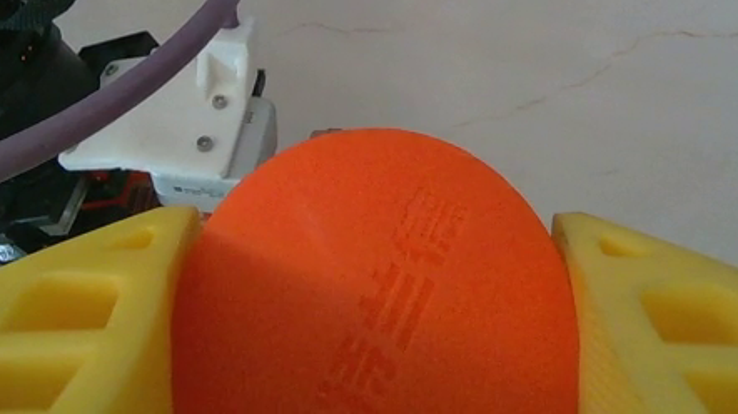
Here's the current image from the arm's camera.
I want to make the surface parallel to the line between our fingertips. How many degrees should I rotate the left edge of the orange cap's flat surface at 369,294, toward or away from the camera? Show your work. Normal (right, down, forward): [0.03, -0.25, -0.97]
Line between the fingertips: [1.00, 0.01, -0.01]
Result: turn it 2 degrees away from the camera
